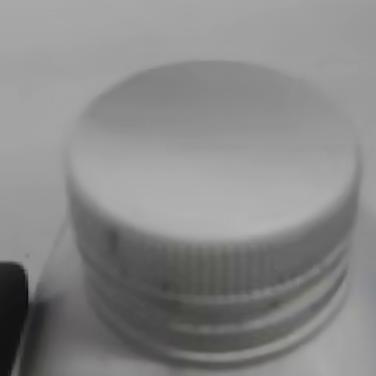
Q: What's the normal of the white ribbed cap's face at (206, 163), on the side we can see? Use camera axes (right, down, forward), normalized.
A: [0.01, -0.69, -0.72]
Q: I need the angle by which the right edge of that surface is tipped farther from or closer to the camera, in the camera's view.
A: 2 degrees farther
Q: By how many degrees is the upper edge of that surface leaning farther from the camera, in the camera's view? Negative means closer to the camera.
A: 45
